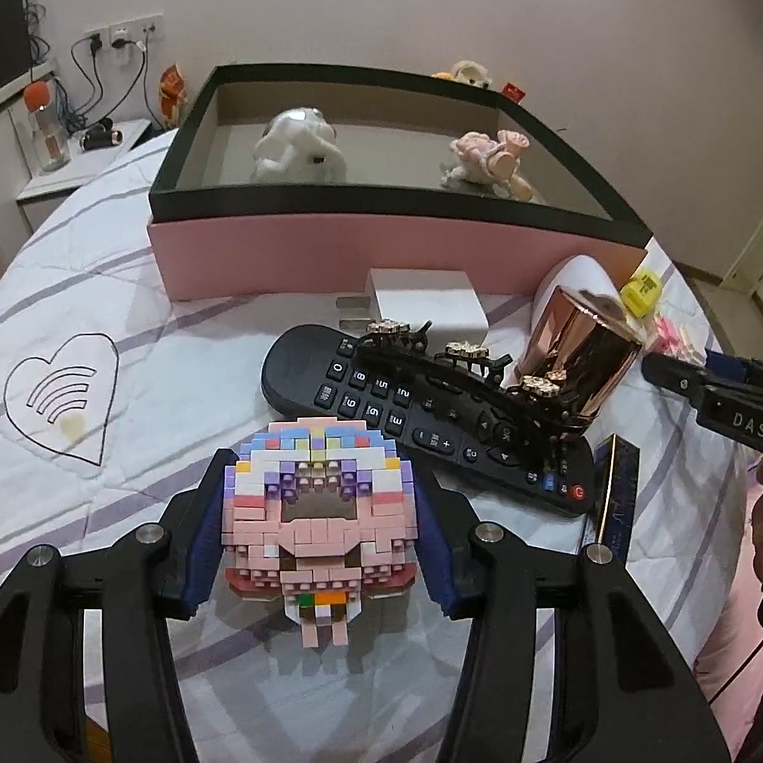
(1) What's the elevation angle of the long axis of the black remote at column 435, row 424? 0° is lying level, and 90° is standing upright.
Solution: 3 degrees
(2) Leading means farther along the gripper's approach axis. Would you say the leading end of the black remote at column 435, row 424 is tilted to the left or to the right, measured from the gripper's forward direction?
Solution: To the left
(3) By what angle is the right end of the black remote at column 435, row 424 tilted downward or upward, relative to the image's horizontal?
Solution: 24 degrees downward
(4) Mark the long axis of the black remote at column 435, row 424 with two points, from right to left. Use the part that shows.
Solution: column 597, row 497 and column 270, row 348
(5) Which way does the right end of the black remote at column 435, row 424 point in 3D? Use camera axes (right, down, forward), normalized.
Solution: (0.91, 0.42, 0.03)
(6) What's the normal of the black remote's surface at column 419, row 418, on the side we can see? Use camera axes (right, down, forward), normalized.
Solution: (0.26, -0.53, -0.81)
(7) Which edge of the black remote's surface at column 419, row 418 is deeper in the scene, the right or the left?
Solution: The right edge
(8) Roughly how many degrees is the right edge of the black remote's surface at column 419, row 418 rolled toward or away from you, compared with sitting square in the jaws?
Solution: 6 degrees away from me
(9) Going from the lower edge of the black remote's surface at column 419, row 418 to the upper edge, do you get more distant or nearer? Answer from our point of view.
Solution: More distant
